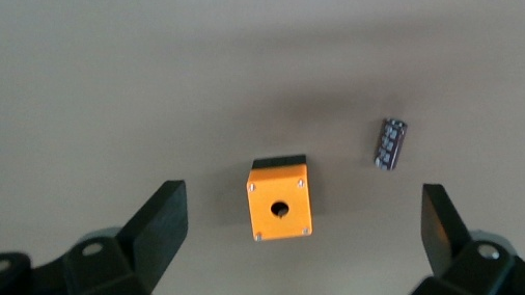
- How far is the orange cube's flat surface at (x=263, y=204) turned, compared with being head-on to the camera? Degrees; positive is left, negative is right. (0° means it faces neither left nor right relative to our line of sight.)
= 6
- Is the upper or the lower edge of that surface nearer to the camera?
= The upper edge.
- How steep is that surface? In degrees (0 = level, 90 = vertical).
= 2°.
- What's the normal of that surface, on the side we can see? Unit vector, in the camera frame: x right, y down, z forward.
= (-0.10, 0.39, -0.92)
